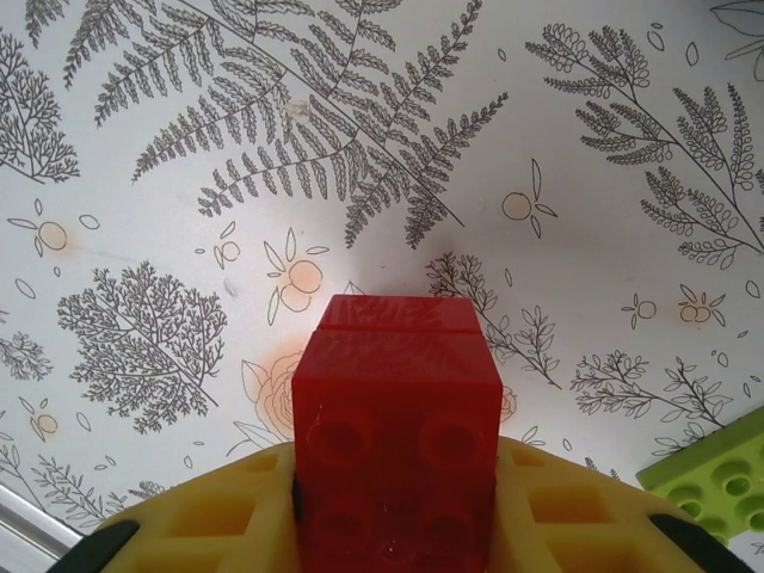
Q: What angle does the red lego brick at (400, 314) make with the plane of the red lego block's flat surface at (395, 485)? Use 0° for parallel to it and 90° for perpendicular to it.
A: 3°
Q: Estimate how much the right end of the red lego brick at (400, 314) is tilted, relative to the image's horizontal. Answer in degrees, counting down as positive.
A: 3
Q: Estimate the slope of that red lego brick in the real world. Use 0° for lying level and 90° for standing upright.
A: 3°
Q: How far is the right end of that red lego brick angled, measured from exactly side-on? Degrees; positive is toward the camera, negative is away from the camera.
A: 4
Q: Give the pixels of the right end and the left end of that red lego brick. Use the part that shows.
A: (480, 318) and (320, 309)
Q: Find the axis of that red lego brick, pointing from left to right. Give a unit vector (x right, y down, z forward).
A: (0.99, 0.05, -0.11)
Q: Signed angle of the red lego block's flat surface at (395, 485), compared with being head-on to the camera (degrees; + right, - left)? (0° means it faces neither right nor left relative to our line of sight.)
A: -3
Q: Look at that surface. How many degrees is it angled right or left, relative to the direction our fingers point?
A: Left by 4°
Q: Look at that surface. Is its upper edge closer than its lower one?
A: Yes
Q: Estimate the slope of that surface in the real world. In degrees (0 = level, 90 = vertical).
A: 9°
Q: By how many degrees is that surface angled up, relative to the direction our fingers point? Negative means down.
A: 17
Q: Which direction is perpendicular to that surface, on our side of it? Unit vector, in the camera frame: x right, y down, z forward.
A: (-0.07, 0.14, -0.99)
